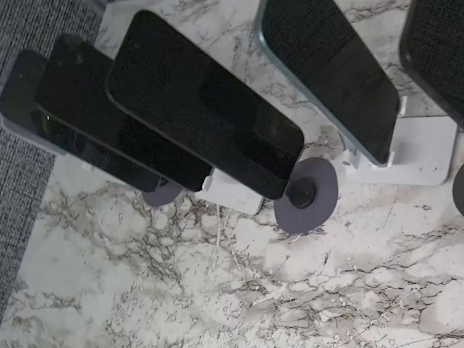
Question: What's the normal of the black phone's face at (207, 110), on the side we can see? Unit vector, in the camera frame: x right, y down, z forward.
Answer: x=0.24, y=-0.09, z=-0.97

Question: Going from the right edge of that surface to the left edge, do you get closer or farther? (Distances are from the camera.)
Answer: closer

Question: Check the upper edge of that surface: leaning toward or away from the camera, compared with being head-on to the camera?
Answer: away

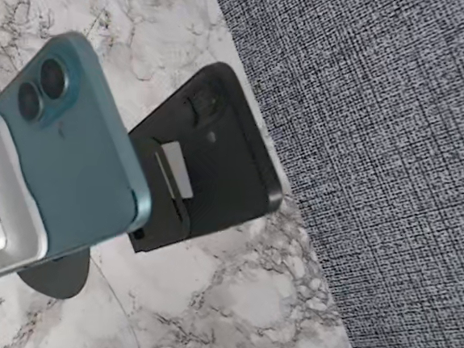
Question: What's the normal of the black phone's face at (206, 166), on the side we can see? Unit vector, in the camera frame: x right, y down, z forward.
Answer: x=-0.77, y=0.31, z=-0.56

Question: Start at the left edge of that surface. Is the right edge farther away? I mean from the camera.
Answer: nope

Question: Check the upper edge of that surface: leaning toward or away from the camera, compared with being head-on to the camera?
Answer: toward

